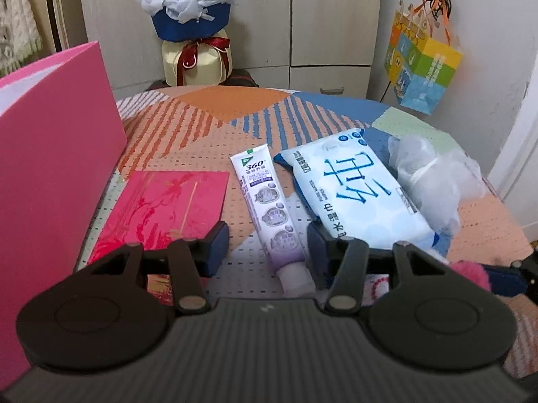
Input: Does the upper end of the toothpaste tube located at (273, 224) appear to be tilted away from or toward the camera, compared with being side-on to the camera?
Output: away
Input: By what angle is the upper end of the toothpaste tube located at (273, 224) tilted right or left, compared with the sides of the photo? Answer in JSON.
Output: {"direction": "left", "degrees": 21}
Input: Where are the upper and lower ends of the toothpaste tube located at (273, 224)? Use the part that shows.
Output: (246, 150) and (302, 296)
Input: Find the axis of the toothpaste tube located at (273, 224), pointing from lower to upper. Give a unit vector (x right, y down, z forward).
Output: [-0.29, -0.74, 0.61]
